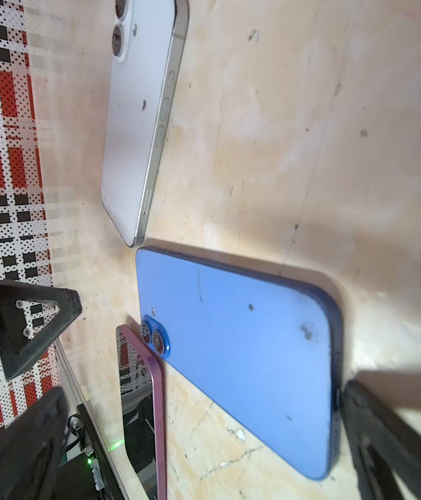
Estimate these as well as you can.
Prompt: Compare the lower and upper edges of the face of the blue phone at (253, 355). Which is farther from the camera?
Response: lower

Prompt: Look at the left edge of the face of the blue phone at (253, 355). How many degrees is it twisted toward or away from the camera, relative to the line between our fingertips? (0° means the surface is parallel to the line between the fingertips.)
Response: 52° away

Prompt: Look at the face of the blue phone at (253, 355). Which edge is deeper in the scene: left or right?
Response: left

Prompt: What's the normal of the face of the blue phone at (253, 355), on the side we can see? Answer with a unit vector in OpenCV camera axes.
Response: x=-0.76, y=0.17, z=-0.63

